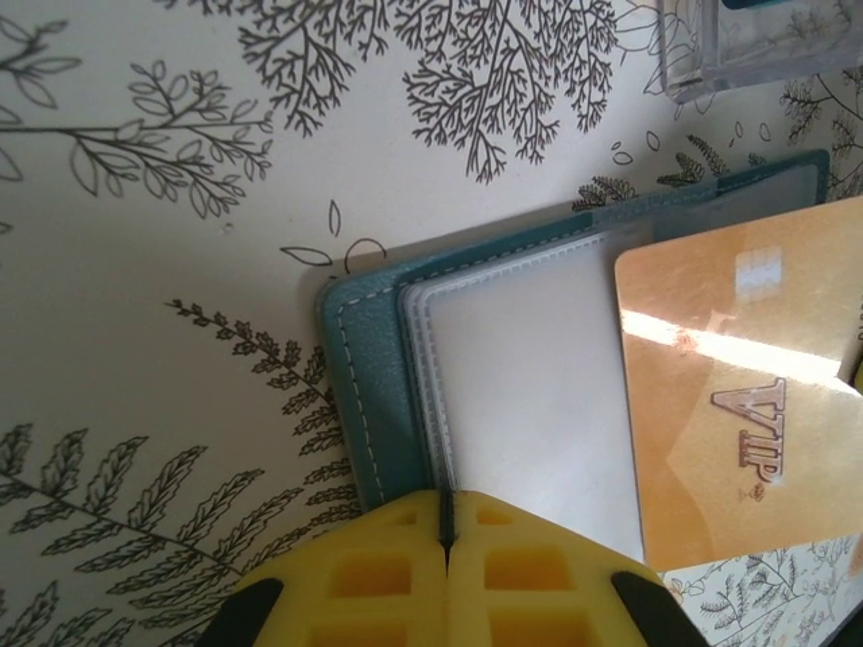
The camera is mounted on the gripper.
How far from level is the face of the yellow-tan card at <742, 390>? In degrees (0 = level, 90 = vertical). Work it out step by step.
Normal (right, down, forward): (-0.03, 0.36, -0.93)
Up: (0.54, 0.24, -0.81)
Result: 35 degrees
